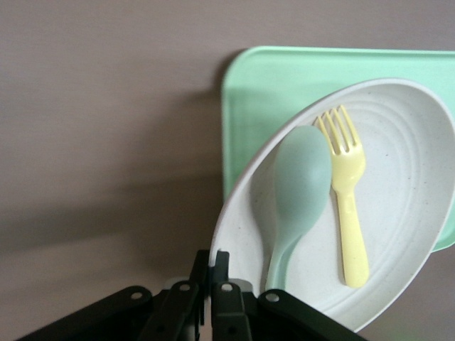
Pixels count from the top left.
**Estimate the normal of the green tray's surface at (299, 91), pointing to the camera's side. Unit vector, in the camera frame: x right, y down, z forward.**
x=0.36, y=0.30, z=-0.88

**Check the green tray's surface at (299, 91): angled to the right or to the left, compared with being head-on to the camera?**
to the right

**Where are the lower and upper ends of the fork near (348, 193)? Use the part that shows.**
(355, 287) and (340, 105)

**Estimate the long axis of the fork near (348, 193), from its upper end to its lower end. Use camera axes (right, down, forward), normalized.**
x=0.26, y=0.86, z=0.43

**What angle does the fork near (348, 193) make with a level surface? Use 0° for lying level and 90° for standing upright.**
3°

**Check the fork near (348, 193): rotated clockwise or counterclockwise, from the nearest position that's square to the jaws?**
counterclockwise

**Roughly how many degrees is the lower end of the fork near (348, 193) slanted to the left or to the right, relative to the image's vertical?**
5° to the right

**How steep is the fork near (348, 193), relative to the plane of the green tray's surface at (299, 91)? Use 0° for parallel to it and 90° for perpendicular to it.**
2°

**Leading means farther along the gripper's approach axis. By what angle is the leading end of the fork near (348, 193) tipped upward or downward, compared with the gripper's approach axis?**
68° downward

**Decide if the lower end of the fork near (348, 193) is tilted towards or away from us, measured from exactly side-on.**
away from us

